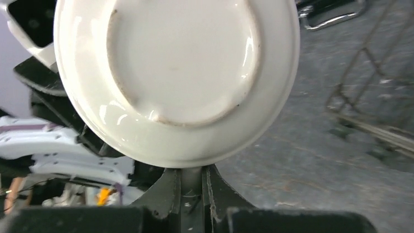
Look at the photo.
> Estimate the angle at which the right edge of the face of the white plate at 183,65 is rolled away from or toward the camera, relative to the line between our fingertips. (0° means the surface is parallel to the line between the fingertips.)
away by 5 degrees
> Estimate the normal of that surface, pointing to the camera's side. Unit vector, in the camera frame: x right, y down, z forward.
(0.13, 0.16, -0.98)
